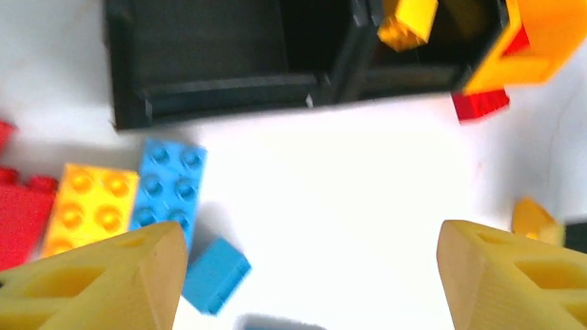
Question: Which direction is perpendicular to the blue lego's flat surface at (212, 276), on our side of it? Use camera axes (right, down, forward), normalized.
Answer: (0.04, -0.34, -0.94)

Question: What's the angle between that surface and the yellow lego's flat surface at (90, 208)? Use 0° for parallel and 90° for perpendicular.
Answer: 31 degrees

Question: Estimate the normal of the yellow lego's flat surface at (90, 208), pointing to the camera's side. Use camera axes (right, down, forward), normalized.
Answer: (0.46, 0.00, -0.89)

